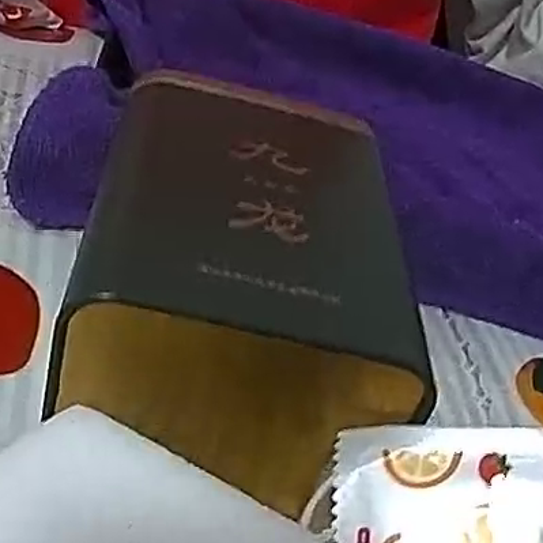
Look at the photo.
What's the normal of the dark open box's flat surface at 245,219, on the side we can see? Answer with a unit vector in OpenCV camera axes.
(0.28, -0.78, -0.56)
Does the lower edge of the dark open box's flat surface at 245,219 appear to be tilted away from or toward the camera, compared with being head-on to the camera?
Toward the camera
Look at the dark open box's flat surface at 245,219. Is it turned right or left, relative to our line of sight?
Right
